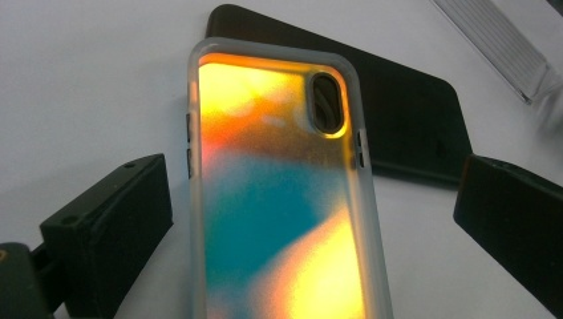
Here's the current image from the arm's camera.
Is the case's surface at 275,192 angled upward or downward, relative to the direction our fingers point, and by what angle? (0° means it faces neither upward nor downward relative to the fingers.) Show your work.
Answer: Normal (right, down, forward): (0.33, -0.28, -0.90)
Fingers: (0.00, -0.30, 0.95)
Result: upward by 35°
